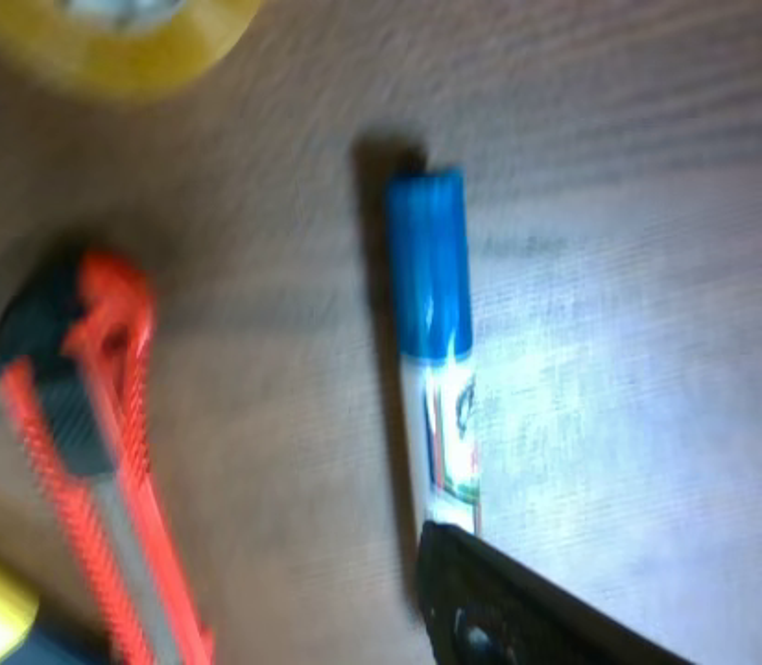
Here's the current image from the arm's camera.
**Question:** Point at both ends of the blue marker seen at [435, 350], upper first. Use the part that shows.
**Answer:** [421, 172] and [447, 534]

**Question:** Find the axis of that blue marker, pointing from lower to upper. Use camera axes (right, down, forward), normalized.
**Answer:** x=-0.09, y=-0.89, z=-0.46

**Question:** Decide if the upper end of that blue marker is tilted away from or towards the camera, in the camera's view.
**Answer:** Towards the camera.

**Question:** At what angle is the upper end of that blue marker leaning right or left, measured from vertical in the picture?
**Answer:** Left by 4°.

